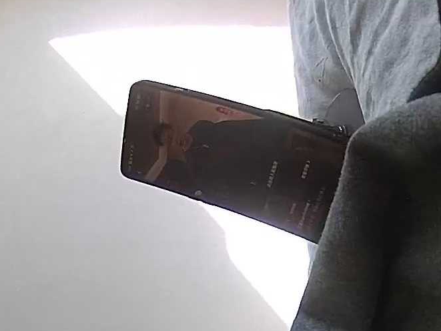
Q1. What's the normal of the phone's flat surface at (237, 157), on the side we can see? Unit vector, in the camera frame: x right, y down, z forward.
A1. (-0.39, 0.35, -0.85)

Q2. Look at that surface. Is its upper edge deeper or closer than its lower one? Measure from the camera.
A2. Closer.

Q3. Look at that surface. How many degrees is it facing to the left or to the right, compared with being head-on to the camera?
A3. 23 deg to the left.

